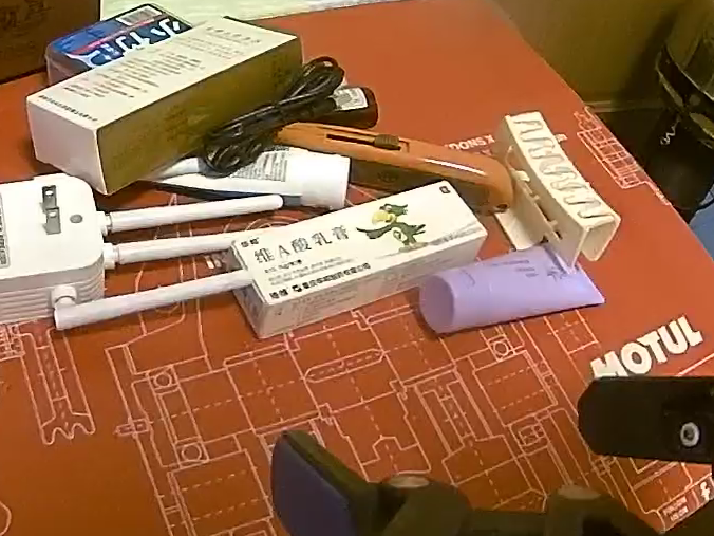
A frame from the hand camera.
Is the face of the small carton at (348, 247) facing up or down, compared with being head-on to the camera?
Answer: Up
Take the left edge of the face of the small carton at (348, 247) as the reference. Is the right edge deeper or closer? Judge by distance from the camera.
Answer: Deeper
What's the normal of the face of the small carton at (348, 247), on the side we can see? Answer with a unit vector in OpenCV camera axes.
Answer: [0.25, -0.60, -0.76]
